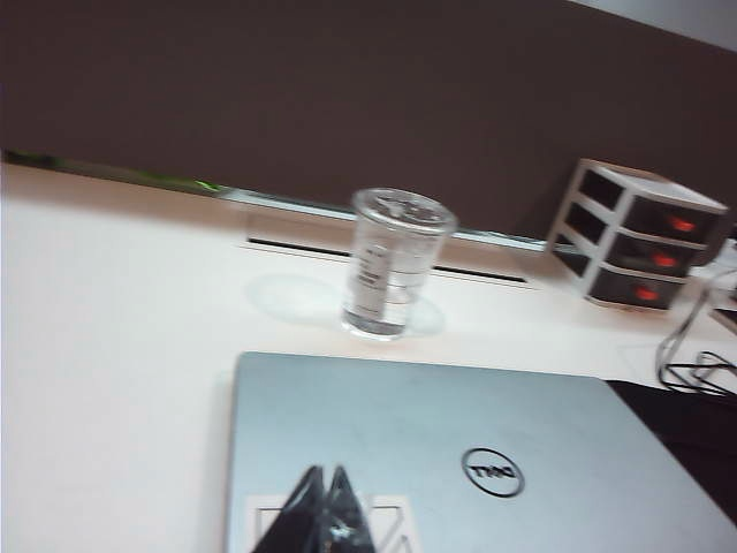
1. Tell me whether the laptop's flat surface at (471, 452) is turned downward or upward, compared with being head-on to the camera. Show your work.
Normal (right, down, forward): [0.24, -0.88, -0.42]
Result: Upward.
